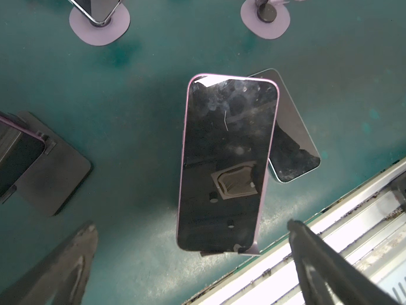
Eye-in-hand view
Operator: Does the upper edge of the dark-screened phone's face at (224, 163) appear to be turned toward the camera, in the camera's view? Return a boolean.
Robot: true
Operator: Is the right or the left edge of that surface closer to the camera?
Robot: left
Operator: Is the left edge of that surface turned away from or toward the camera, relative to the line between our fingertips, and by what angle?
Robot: toward by 3°
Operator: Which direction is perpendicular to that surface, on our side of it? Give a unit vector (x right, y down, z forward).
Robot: [0.11, 0.36, -0.93]
